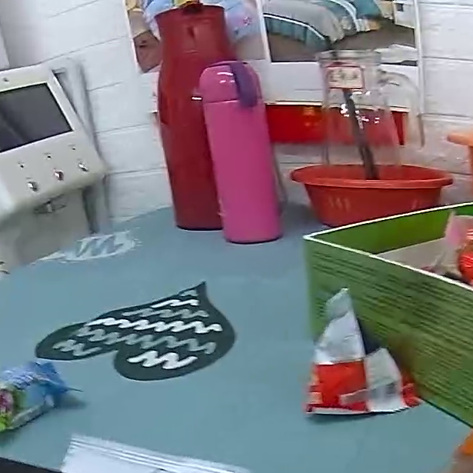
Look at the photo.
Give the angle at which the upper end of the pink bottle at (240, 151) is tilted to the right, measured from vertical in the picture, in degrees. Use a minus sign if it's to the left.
-9
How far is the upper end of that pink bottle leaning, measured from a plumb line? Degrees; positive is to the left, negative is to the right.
-1
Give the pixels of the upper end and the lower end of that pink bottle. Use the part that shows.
(225, 61) and (252, 242)
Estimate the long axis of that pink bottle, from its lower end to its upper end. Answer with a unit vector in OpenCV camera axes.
(-0.10, -0.95, -0.28)
